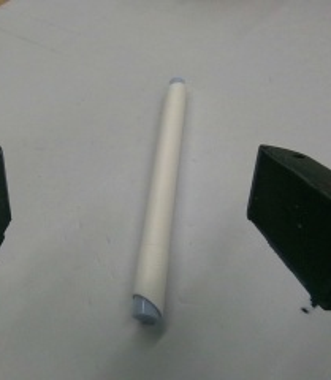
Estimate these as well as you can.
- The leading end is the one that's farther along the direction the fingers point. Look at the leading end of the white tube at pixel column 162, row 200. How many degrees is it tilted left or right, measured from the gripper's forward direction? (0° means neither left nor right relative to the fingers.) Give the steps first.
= Ends: upper column 178, row 78; lower column 145, row 323
Axis, lower to upper (right, down, forward): (0.10, -0.79, 0.61)
Fingers: (-0.14, -0.30, 0.94)
Result: 14° right
